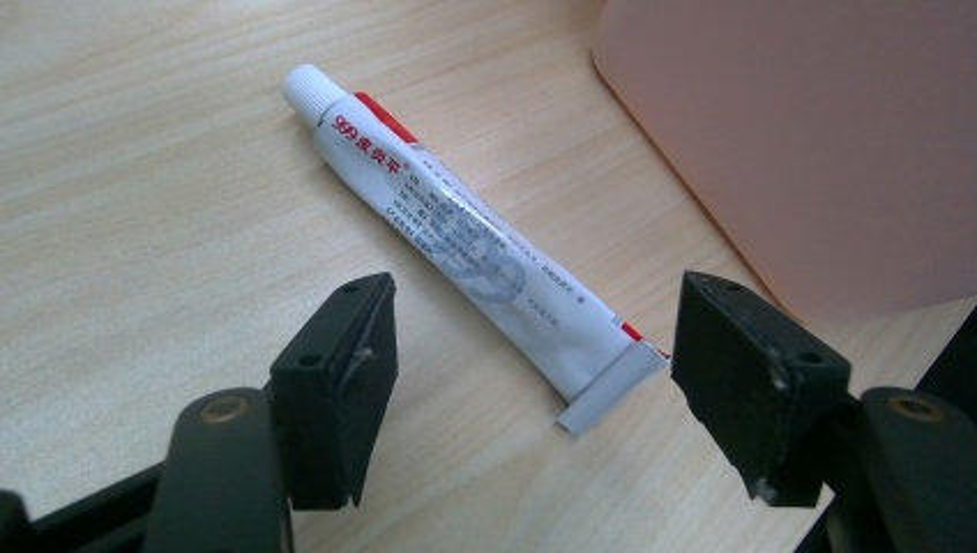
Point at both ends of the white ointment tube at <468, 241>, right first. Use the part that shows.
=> <637, 394> and <286, 77>
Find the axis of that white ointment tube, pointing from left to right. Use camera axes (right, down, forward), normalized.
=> (0.74, 0.67, -0.05)
